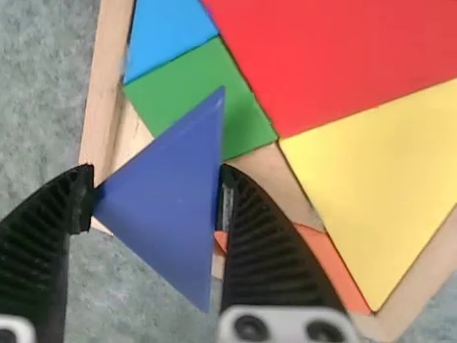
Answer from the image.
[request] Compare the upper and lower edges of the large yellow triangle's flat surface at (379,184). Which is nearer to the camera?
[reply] Upper.
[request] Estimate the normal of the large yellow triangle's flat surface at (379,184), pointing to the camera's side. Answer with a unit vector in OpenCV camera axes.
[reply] [-0.13, 0.57, -0.81]
